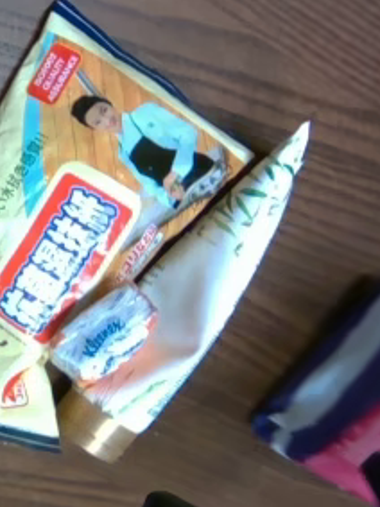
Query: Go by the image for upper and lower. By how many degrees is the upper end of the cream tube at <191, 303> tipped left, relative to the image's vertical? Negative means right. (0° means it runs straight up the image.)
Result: -32
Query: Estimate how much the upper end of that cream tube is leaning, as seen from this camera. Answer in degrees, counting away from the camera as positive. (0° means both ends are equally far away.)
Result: 10
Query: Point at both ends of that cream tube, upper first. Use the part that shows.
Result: <305, 123> and <94, 455>
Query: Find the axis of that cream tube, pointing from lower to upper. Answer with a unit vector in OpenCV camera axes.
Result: x=0.45, y=-0.87, z=0.22
